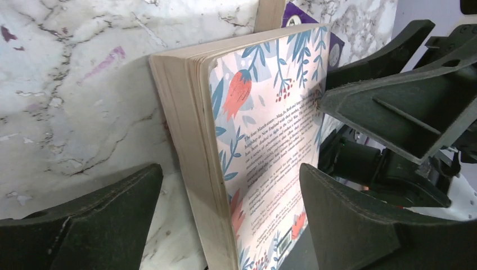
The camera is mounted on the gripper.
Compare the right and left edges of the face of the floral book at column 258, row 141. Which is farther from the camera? right
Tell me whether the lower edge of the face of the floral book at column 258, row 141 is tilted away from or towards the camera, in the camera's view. away
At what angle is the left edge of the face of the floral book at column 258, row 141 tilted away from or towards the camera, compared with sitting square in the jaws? 49° towards
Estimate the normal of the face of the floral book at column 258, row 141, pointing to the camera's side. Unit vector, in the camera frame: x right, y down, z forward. (0.76, 0.24, -0.60)
